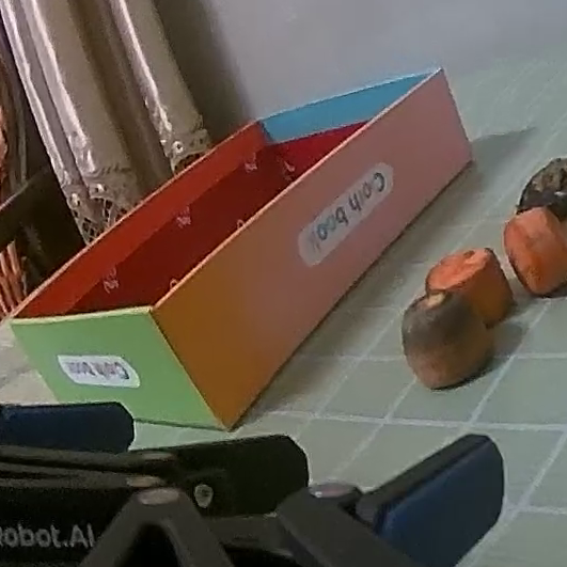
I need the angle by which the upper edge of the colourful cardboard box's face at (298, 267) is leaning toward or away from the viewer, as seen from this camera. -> Away by 5°.
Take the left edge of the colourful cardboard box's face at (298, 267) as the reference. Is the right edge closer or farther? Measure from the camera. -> Farther.
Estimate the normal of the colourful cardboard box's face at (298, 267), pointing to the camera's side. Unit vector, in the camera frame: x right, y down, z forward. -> x=0.66, y=-0.05, z=-0.75
